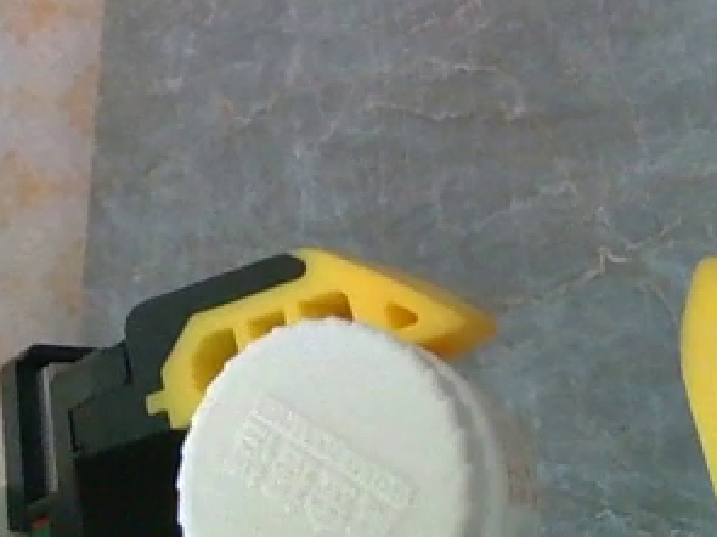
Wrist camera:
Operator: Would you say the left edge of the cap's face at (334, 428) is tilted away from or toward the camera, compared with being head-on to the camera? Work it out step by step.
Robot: Normal (right, down, forward): [-0.28, -0.27, -0.92]
Result: Away
